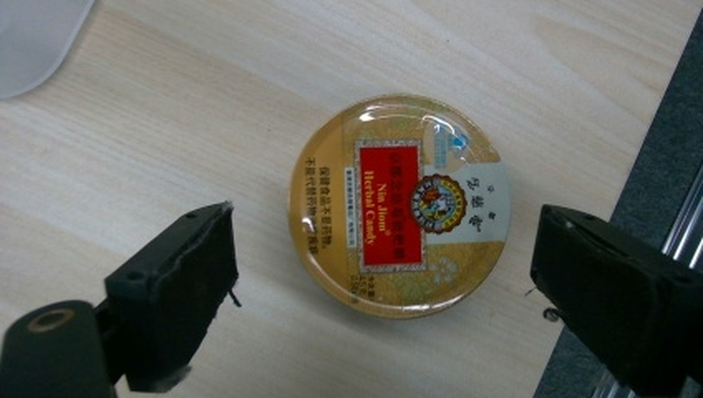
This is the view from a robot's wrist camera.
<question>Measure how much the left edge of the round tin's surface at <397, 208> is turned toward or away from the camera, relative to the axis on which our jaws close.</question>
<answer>toward by 4°</answer>
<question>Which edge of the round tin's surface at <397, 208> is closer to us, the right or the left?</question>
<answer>left</answer>
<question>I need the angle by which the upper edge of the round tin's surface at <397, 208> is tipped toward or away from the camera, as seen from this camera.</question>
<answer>0°</answer>
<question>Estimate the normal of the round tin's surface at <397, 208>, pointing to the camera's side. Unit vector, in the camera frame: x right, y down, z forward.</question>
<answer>x=0.07, y=-0.02, z=-1.00</answer>
